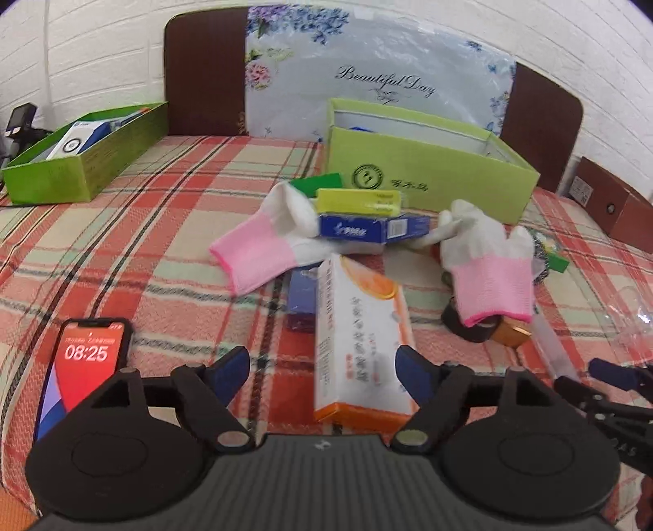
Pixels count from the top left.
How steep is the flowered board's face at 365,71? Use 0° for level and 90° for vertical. 88°.
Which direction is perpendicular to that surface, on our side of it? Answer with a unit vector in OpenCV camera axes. (-0.02, 0.64, -0.76)
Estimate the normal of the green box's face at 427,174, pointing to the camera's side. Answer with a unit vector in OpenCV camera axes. (-0.01, 0.70, -0.71)
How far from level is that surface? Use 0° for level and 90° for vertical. 88°.
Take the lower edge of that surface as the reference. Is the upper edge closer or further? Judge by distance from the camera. Closer.
